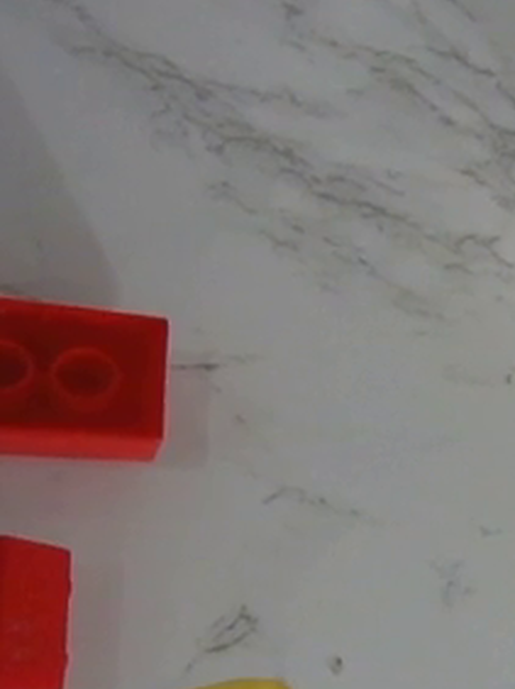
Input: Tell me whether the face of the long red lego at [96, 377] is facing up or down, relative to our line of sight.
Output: up
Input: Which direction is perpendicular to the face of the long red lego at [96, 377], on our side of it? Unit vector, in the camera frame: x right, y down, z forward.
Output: x=0.13, y=-0.33, z=-0.94
